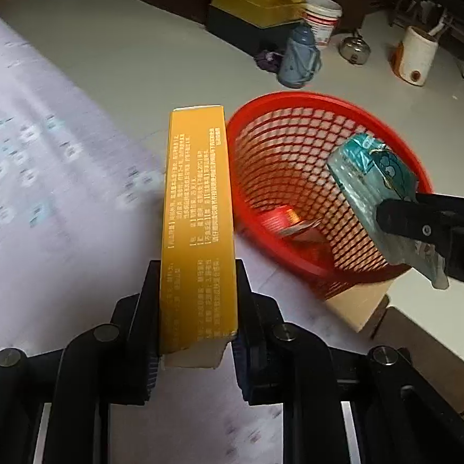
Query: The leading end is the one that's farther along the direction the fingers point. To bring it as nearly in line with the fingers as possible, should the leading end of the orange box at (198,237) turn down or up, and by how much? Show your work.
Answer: Ends: upper (199,105); lower (197,368)
Axis, lower to upper (right, down, forward): [-0.04, -0.90, 0.43]
Fingers: [-0.11, -0.40, 0.91]
Result: turn it down by 41 degrees
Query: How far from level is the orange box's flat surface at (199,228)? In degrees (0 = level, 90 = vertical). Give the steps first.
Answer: Normal (right, down, forward): [-0.03, -0.44, -0.90]
Up: [0.12, -0.50, -0.86]
Result: 10 degrees
